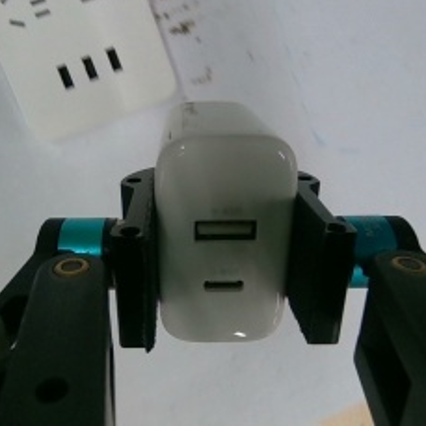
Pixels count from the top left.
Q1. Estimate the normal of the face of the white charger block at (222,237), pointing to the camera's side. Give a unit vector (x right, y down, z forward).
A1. (0.07, 0.34, -0.94)

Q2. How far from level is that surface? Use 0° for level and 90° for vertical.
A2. 14 degrees

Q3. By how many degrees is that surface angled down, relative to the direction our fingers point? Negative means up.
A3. 0

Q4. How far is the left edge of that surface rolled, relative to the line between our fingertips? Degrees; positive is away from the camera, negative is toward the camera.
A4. 1

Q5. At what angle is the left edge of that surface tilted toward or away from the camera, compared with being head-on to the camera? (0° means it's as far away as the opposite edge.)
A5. Toward the camera by 6 degrees

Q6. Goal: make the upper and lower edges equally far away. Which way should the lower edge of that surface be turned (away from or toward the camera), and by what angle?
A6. Turn it toward the camera by 23 degrees

